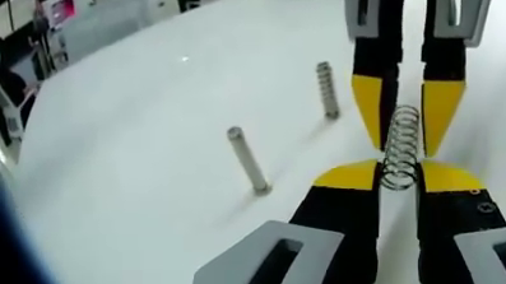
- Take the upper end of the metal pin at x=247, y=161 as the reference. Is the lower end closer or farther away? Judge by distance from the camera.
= Farther away
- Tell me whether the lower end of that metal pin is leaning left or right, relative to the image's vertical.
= Right
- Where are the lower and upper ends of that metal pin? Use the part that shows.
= x=265, y=193 and x=232, y=127
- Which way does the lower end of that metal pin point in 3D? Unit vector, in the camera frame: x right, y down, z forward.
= x=0.30, y=0.74, z=0.60
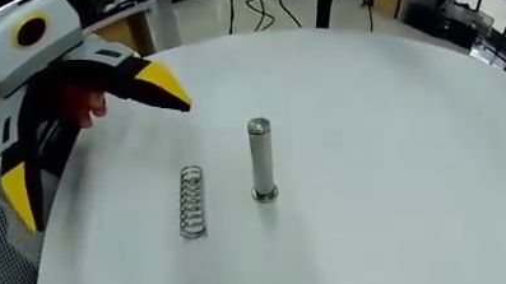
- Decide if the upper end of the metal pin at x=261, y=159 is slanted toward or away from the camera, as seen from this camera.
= Toward
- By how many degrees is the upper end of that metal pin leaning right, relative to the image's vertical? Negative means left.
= -6
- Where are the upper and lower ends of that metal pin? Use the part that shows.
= x=257, y=118 and x=265, y=201
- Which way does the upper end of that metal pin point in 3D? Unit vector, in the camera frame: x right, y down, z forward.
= x=-0.09, y=-0.75, z=-0.66
